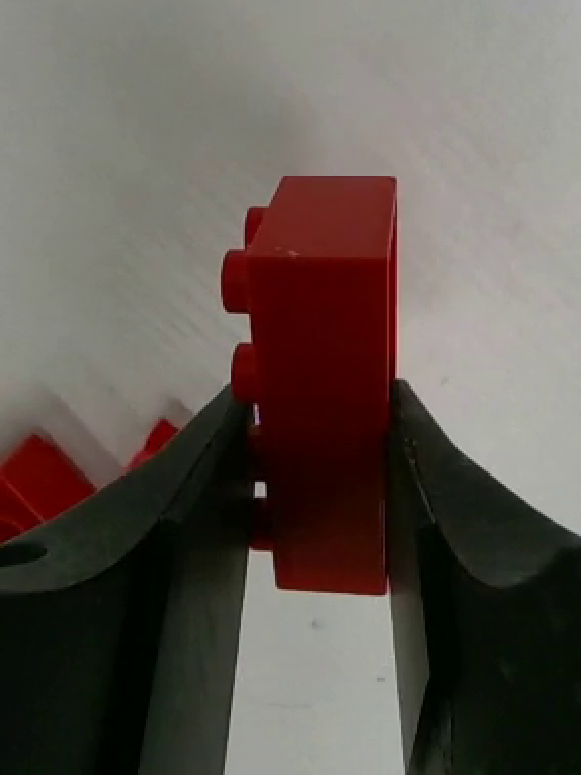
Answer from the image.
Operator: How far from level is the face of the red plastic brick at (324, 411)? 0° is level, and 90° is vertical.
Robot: 7 degrees
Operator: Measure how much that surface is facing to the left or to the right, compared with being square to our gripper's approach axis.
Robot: 6 degrees left
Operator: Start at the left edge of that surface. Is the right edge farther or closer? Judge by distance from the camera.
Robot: closer
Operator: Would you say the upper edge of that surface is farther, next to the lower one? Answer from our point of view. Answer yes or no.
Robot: no
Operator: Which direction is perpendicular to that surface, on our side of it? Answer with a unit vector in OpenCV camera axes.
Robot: x=-0.17, y=0.56, z=-0.81
